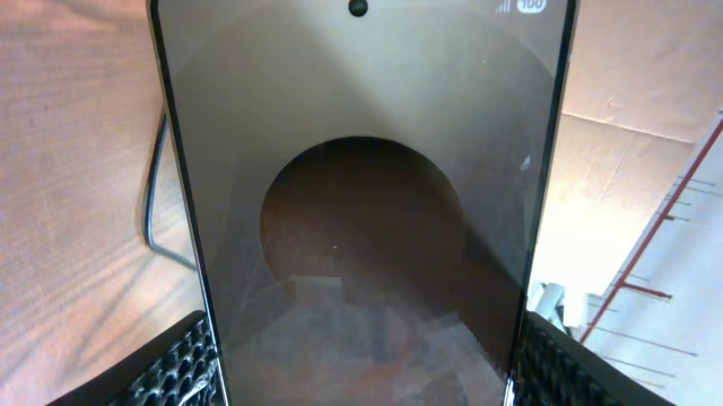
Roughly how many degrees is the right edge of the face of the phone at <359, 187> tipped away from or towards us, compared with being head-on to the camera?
3° towards us
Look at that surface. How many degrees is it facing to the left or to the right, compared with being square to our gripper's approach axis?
2° to the left
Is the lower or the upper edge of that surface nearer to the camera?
the upper edge
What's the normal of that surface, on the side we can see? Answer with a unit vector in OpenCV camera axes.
[-0.04, 0.34, -0.94]
